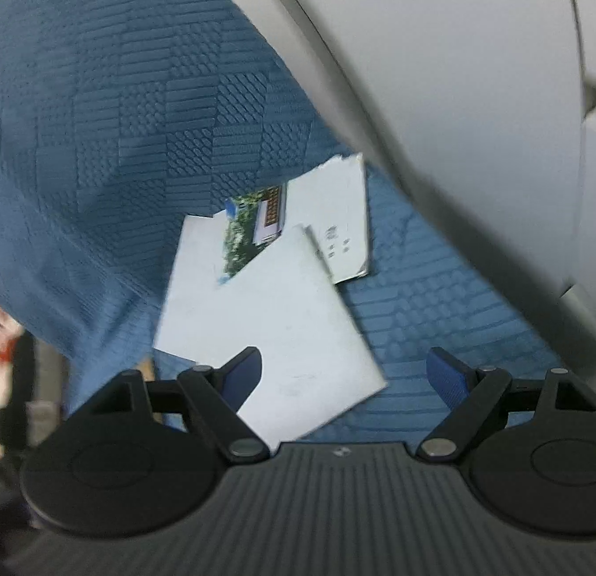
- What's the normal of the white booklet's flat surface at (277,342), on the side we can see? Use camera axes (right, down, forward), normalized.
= [-0.60, -0.42, -0.69]
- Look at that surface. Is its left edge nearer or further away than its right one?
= Further away.
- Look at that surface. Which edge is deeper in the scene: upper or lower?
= Upper.
